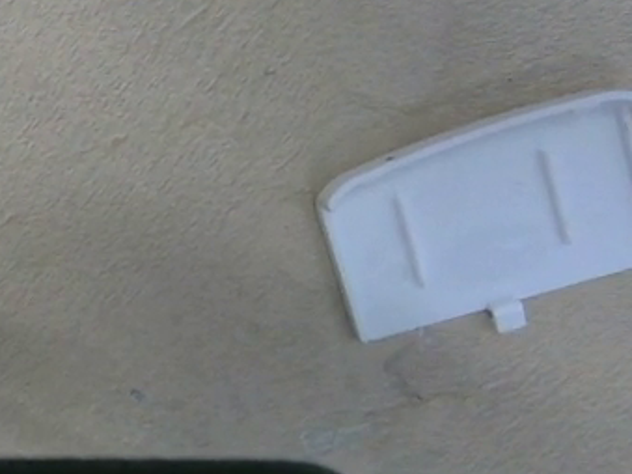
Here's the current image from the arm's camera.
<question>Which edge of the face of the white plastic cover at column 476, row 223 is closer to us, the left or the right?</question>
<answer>left</answer>
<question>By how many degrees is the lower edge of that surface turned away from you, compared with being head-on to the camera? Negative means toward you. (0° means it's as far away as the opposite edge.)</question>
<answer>19</answer>
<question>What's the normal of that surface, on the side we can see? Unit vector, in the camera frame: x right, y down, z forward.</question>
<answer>[0.34, 0.31, -0.89]</answer>
